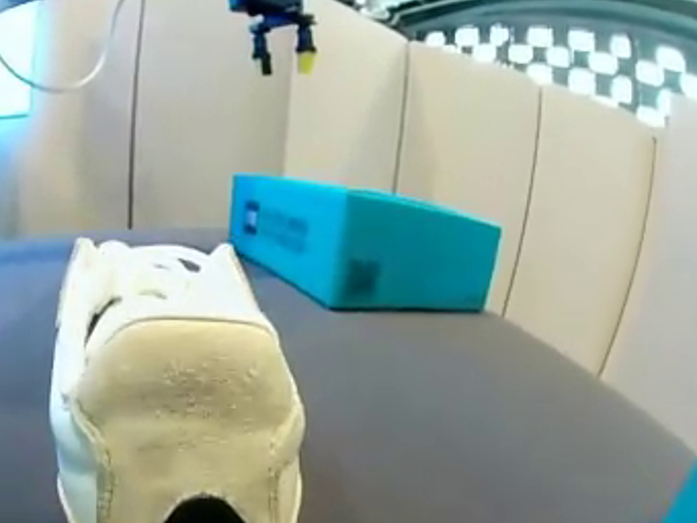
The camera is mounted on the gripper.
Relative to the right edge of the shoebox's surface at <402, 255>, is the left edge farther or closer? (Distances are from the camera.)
closer

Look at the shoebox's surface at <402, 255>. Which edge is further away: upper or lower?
the lower edge

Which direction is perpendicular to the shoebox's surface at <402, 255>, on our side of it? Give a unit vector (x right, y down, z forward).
(0.55, 0.25, -0.80)

